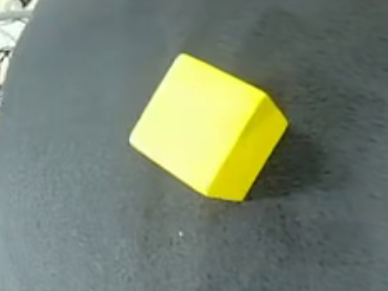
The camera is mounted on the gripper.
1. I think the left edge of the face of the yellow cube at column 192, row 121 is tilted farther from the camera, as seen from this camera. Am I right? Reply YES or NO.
YES
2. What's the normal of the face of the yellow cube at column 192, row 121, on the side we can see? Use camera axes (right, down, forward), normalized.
[-0.46, -0.17, -0.87]
